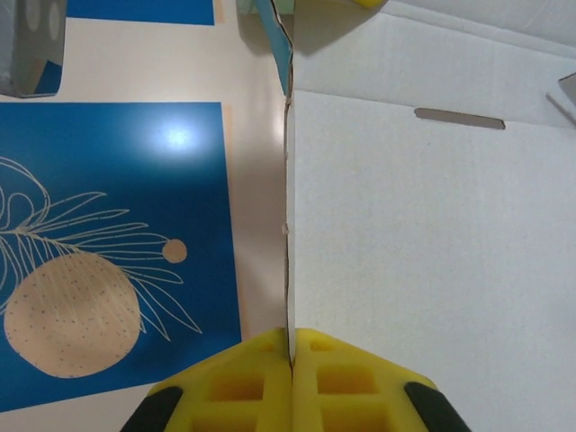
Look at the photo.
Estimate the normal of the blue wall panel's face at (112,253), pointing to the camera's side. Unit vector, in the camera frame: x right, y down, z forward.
[0.24, -0.05, -0.97]
